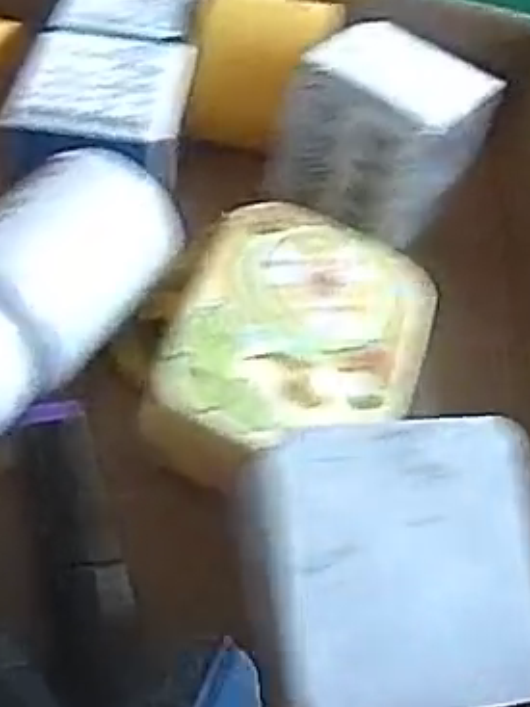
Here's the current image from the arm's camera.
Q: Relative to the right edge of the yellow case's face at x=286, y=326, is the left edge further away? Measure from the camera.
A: no
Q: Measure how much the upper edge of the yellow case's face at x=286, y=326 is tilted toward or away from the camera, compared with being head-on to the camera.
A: 40 deg away from the camera
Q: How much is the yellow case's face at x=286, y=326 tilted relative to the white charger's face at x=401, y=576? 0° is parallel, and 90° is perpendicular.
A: 19 deg
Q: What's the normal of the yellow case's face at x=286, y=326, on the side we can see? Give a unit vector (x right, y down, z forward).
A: x=0.30, y=-0.59, z=-0.75
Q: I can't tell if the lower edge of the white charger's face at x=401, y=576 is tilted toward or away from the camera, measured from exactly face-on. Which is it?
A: toward the camera
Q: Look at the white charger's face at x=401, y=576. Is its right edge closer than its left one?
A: no
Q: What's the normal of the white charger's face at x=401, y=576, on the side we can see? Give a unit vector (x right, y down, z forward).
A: x=0.23, y=-0.32, z=-0.92
